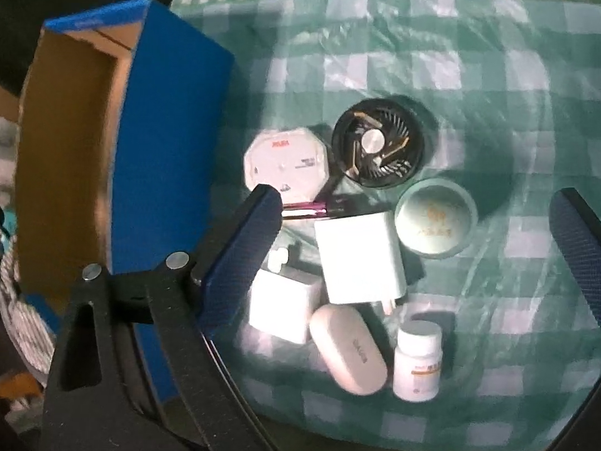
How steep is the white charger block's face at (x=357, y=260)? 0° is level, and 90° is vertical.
1 deg.
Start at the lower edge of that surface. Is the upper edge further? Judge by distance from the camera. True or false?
False.
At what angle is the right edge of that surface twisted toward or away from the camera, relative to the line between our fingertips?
7 deg toward the camera.
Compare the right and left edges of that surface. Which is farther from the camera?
The left edge.
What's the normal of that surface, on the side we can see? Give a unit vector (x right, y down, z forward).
x=-0.43, y=0.11, z=-0.89
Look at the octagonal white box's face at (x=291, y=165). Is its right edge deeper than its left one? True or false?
False.
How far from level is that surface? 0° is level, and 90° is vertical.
1 deg.
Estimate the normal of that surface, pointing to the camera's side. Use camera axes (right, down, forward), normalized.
x=-0.41, y=0.10, z=-0.91
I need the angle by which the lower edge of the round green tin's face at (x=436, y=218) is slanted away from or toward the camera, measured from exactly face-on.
8 deg away from the camera.
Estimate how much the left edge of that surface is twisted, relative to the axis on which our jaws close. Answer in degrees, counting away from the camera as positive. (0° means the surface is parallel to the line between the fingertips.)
5
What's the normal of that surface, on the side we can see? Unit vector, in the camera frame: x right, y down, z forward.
x=-0.41, y=0.14, z=-0.90
